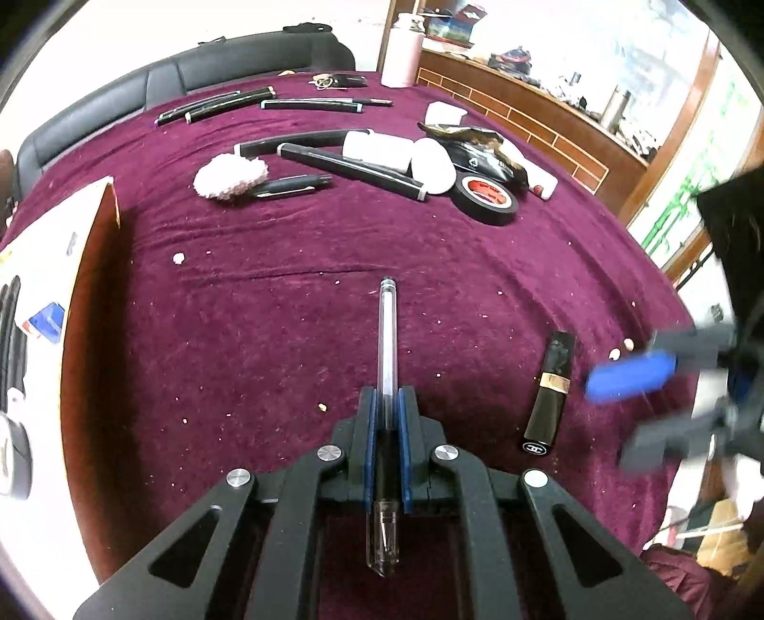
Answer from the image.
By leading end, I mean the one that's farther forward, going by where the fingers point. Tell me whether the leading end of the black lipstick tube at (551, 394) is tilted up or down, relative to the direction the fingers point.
Up.
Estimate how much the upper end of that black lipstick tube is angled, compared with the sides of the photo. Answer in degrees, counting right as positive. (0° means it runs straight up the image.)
13
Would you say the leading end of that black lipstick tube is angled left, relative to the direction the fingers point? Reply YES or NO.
NO
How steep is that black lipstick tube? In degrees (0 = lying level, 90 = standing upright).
1 degree.
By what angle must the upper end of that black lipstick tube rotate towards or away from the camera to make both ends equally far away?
Turn it towards the camera by 35 degrees.
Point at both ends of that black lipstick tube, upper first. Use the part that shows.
(563, 331) and (534, 455)
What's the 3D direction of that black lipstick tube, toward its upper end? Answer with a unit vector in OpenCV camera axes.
[0.51, -0.65, 0.56]
